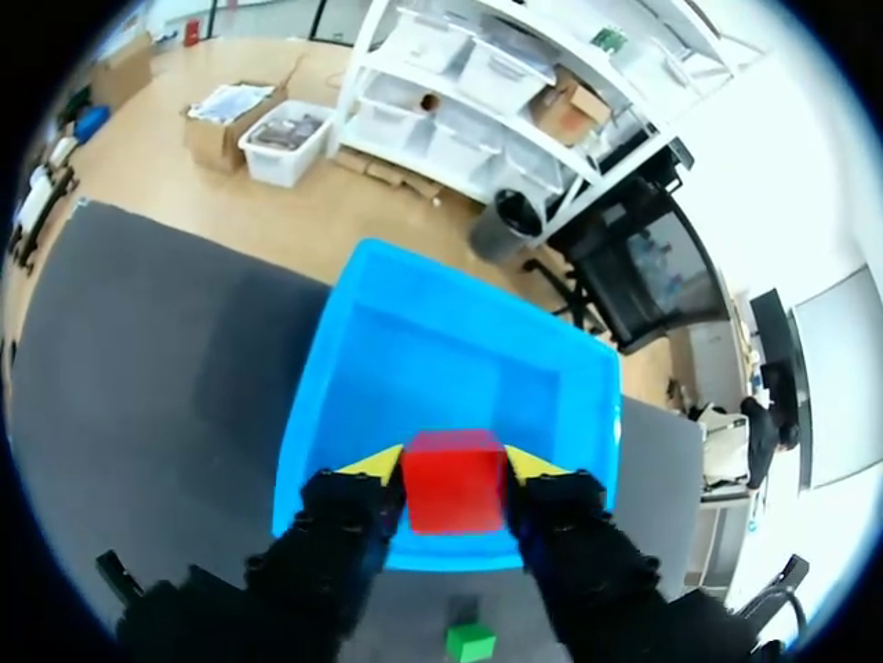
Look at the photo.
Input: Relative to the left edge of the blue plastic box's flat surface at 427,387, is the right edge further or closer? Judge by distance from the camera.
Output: further
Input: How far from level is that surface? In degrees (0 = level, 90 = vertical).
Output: 3 degrees
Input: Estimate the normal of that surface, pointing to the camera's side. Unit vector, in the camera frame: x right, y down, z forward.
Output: [0.41, -0.27, -0.87]
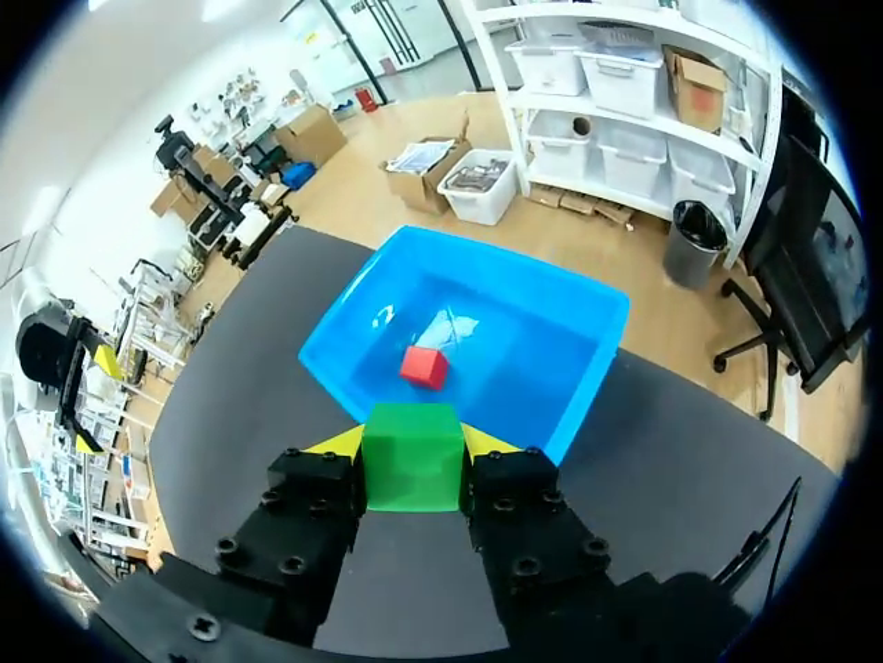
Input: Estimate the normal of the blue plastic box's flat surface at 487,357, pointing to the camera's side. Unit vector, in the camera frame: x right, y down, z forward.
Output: [-0.34, -0.43, -0.83]
